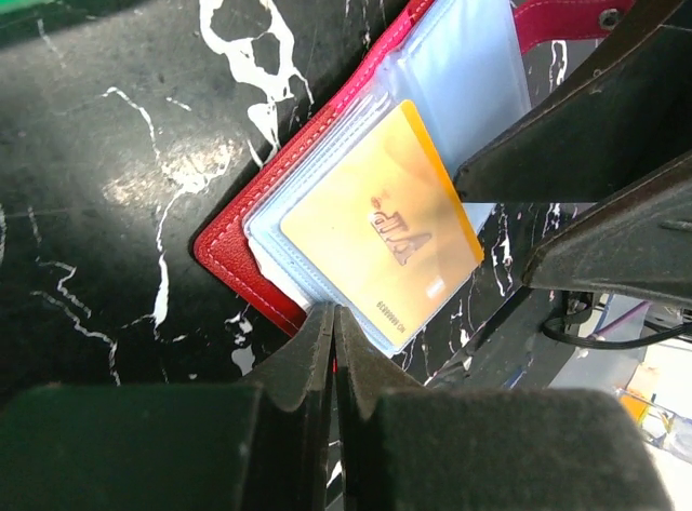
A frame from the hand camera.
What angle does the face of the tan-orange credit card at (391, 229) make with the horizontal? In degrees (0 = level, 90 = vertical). 9 deg
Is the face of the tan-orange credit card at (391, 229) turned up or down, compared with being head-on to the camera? Down
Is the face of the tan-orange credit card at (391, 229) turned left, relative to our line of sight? Nope
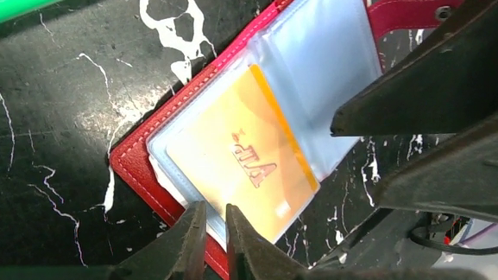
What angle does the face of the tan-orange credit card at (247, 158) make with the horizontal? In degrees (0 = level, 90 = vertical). 2 deg
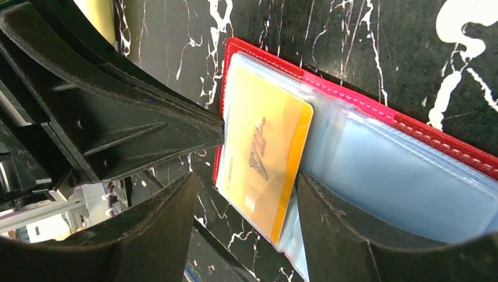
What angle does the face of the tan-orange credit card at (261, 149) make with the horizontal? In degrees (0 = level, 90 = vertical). 1 deg
